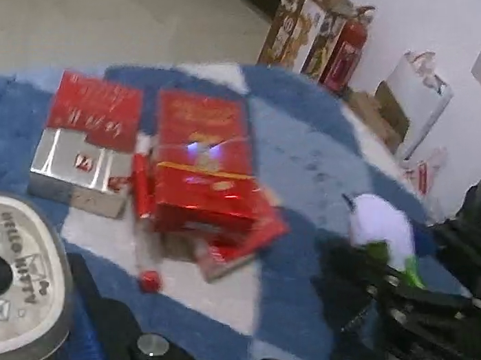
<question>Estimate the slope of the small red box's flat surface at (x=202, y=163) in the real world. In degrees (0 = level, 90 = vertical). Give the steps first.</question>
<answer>Normal (right, down, forward): (0.43, -0.60, -0.67)
Up: (0.46, -0.60, -0.66)
Result: 2 degrees.</answer>
